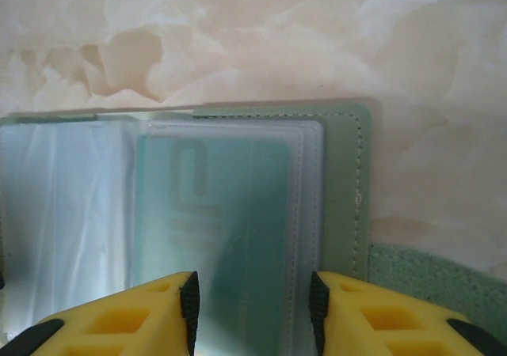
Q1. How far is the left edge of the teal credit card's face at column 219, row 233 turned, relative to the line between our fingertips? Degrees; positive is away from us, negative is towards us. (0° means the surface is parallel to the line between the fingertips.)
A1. 16

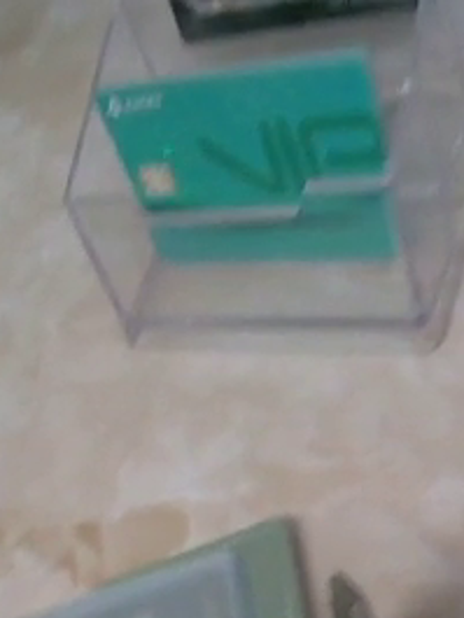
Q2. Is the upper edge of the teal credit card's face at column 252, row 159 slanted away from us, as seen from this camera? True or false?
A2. false

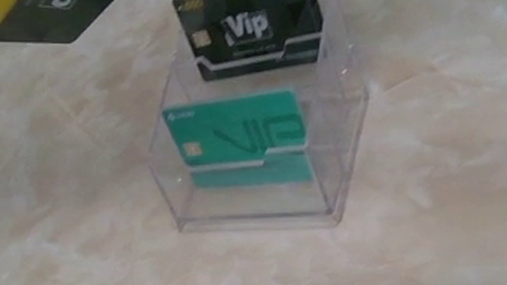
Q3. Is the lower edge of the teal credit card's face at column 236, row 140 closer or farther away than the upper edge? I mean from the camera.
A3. farther away

